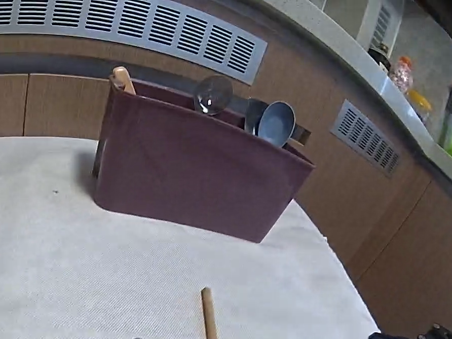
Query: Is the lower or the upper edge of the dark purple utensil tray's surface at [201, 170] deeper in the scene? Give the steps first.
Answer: Normal (right, down, forward): x=0.33, y=0.48, z=-0.82
Result: Lower.
